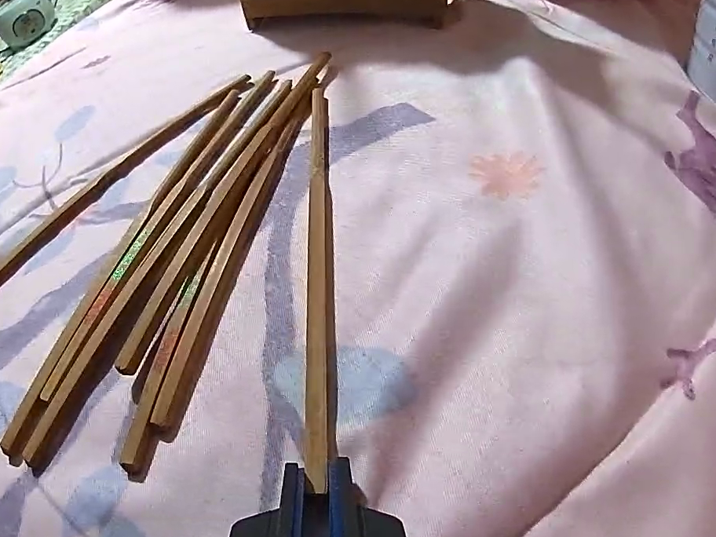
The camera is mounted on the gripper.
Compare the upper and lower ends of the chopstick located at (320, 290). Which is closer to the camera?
Lower
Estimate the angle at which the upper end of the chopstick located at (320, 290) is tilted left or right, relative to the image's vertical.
0°
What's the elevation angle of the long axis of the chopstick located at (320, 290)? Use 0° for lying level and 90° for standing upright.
1°
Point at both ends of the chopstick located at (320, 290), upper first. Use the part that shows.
(319, 89) and (320, 493)
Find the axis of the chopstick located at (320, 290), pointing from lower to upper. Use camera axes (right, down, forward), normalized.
x=-0.05, y=-0.76, z=0.65
